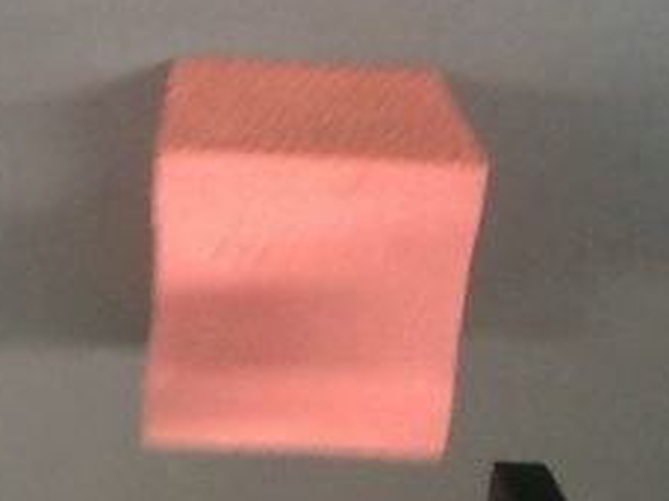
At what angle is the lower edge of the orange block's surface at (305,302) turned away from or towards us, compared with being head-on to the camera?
Away by 28°
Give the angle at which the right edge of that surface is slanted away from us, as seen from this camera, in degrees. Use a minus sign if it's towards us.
3
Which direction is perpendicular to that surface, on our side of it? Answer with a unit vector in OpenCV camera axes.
(0.07, 0.44, -0.90)
